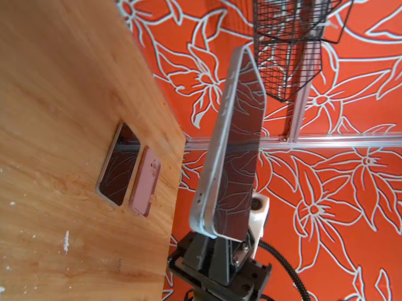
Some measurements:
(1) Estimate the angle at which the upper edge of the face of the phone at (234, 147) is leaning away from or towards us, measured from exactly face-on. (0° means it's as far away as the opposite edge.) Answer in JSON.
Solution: {"direction": "away", "degrees": 3}
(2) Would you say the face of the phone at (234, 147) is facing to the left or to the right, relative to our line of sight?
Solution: Right.
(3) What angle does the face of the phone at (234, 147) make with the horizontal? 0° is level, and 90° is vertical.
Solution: 22°.
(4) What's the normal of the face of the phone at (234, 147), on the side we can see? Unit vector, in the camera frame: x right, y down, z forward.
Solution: x=0.79, y=-0.03, z=-0.61
